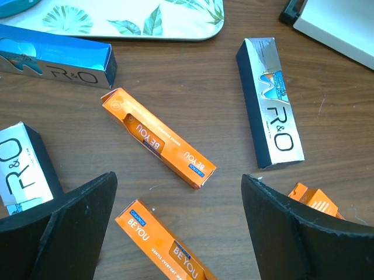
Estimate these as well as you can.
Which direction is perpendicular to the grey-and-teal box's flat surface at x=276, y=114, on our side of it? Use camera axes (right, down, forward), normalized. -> x=0.10, y=-0.26, z=-0.96
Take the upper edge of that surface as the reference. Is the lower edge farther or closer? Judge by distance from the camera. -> Closer.
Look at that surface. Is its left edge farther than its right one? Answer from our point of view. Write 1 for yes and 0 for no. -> 0
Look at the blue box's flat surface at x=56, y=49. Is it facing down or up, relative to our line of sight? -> Up.
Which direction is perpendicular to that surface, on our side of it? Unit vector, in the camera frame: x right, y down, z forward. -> x=0.11, y=-0.20, z=-0.97
